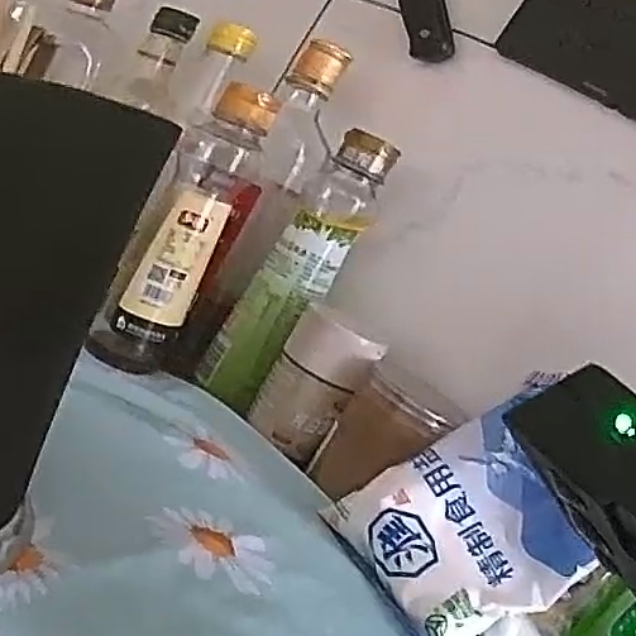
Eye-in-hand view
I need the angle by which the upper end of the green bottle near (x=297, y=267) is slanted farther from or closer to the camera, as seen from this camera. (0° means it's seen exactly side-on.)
0 deg
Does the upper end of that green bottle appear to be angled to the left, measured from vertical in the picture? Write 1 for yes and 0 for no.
0
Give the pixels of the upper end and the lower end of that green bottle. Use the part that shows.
(x=382, y=140) and (x=215, y=400)
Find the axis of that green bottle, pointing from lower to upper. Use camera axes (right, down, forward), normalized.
[0.52, -0.85, -0.04]
